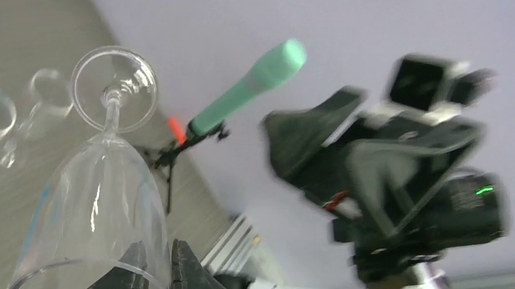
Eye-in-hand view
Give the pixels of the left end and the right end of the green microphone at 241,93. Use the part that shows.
186,135 and 302,46

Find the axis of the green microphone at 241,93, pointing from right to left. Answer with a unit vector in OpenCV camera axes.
(-0.65, 0.35, 0.68)

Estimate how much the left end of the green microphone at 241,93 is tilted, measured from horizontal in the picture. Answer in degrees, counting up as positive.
-38

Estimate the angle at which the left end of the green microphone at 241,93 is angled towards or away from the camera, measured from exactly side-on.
42° away

